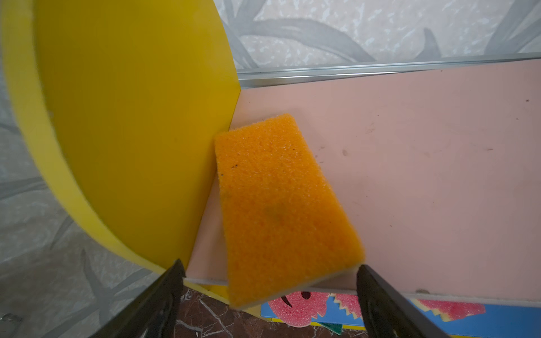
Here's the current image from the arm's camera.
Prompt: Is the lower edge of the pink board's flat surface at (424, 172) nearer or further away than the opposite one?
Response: Nearer

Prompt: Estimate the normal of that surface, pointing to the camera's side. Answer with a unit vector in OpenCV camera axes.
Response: (-0.14, -0.63, -0.77)

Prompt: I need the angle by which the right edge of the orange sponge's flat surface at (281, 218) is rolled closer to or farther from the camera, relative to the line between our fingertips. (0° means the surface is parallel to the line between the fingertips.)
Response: 7 degrees closer

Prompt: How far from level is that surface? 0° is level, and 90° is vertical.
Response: 4 degrees

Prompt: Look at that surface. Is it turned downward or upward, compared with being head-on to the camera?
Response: Up

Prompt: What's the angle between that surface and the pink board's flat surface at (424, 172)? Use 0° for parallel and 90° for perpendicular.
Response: 4 degrees

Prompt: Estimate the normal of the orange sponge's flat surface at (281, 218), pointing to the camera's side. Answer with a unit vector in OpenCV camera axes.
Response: (-0.11, -0.58, -0.81)

